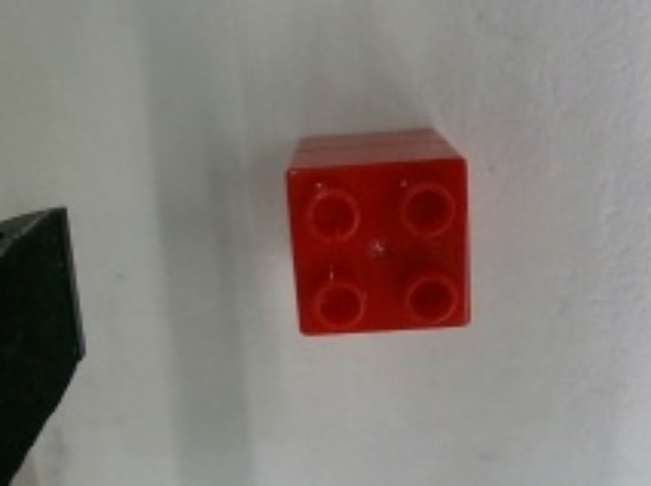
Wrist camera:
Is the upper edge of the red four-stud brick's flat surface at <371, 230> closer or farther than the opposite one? Closer.
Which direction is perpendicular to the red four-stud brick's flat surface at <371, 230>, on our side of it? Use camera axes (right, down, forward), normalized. (-0.01, 0.26, -0.97)
